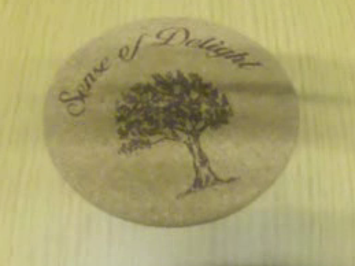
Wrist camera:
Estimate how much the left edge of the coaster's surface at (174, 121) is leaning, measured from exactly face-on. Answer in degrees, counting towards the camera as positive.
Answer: -2
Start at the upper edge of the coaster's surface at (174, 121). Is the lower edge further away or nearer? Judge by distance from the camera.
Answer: Nearer
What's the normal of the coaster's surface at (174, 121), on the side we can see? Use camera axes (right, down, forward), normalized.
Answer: x=-0.02, y=-0.40, z=-0.91
